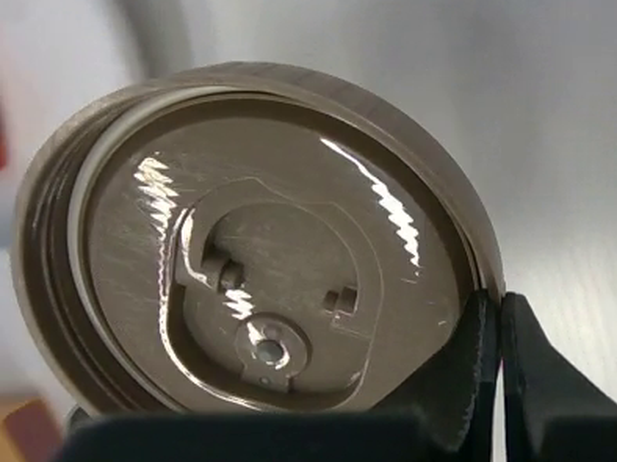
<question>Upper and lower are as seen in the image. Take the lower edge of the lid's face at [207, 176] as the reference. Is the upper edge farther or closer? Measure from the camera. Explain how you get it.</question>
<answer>Normal (right, down, forward): x=-0.37, y=0.40, z=-0.84
Result: closer</answer>
